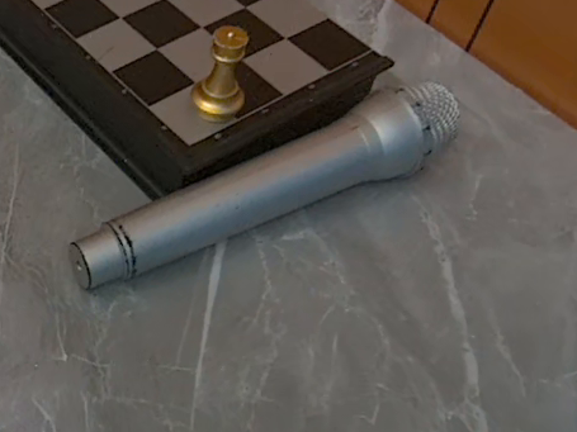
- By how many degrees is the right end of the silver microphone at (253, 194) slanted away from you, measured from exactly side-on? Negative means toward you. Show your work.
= Ends: right (459, 107); left (76, 269)
Axis, left to right (right, down, forward): (0.80, -0.33, 0.50)
Result: 30
